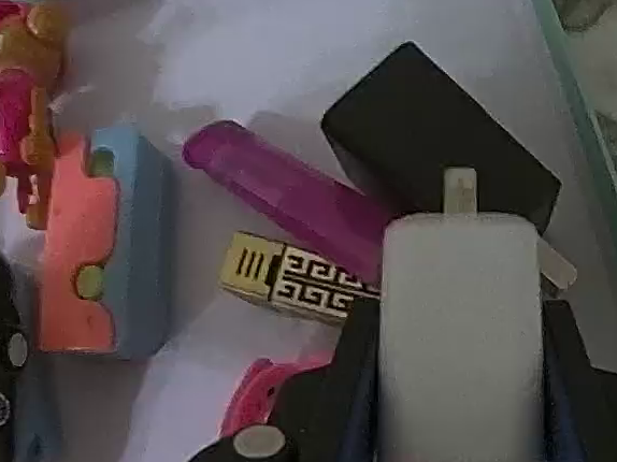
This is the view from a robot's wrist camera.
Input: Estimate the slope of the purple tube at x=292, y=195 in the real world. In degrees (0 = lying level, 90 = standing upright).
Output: 1°.
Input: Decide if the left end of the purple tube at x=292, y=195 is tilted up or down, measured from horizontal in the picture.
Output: Up.
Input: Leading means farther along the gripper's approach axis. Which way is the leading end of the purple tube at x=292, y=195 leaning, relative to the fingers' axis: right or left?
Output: Left.
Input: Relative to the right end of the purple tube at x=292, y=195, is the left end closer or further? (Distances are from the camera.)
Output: Further.
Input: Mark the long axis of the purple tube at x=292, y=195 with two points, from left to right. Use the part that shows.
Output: x=194, y=128 and x=392, y=260
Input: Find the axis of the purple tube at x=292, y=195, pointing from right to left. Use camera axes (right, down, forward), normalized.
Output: [-0.75, -0.50, 0.43]
